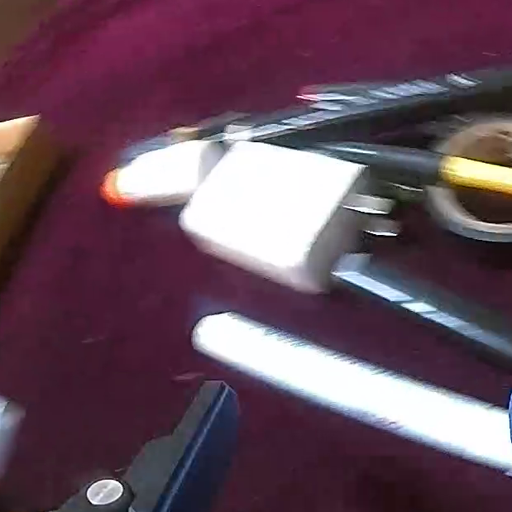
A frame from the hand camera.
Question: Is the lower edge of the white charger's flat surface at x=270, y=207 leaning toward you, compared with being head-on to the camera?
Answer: yep

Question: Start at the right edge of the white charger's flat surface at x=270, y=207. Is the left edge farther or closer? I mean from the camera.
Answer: farther

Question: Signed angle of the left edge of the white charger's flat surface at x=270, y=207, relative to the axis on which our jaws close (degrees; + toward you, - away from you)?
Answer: -17

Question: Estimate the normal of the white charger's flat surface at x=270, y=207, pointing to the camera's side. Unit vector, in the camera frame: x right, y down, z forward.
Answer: (-0.46, -0.49, -0.74)

